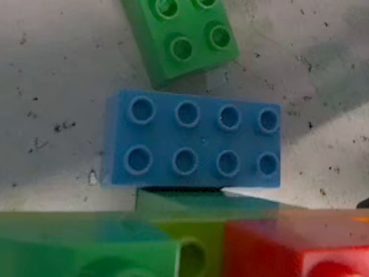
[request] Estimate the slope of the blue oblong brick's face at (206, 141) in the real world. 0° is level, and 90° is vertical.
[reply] 4 degrees
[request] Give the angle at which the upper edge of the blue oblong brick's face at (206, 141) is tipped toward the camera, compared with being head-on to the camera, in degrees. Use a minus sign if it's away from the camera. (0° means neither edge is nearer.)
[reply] -2
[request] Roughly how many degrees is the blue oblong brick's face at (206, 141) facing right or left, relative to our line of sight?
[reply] Right by 16 degrees
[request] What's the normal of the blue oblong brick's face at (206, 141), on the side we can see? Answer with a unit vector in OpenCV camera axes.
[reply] x=0.25, y=-0.04, z=-0.97
